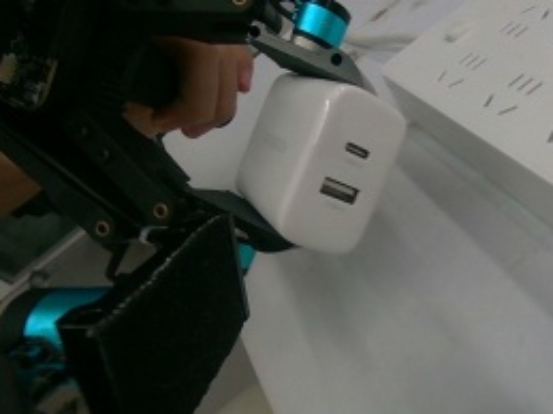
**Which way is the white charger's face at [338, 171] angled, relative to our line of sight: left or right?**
right

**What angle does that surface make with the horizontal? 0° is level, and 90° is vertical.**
81 degrees

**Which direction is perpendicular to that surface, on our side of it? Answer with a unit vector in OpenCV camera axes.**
(0.18, 0.26, -0.95)

